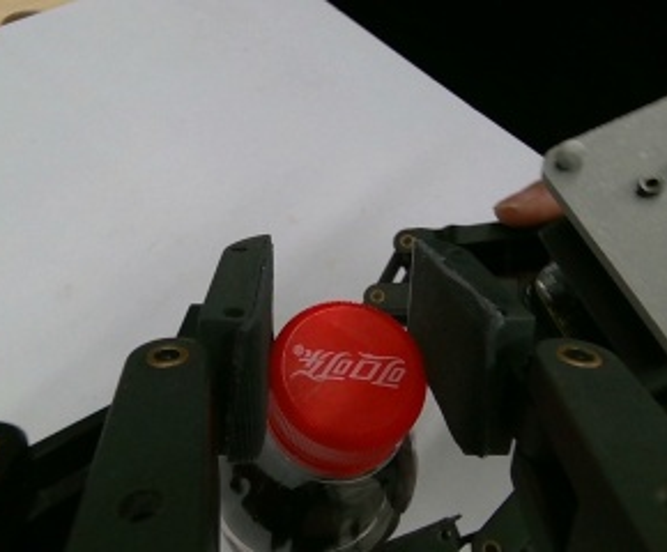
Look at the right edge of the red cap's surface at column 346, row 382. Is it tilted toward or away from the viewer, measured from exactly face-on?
away
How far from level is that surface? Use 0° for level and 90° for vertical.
7 deg
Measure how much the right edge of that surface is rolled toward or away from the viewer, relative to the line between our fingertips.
8 deg away
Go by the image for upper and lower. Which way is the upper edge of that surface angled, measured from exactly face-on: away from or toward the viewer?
away
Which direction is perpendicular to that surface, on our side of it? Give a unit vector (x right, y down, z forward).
(0.19, -0.51, -0.84)
